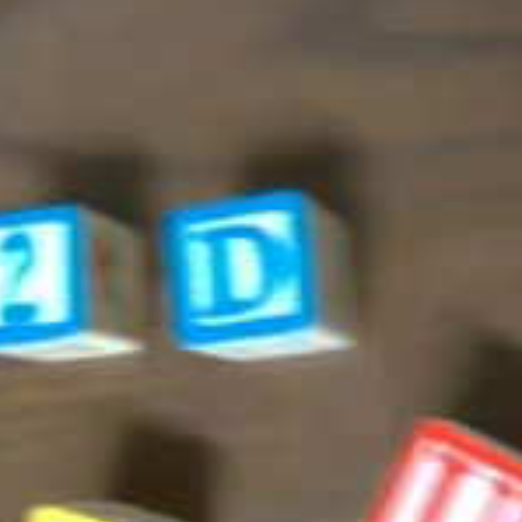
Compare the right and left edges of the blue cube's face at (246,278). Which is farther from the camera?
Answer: Left
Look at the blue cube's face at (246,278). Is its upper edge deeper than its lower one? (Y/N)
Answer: Y
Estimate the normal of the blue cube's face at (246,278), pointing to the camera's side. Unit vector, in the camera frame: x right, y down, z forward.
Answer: [-0.36, -0.18, -0.92]
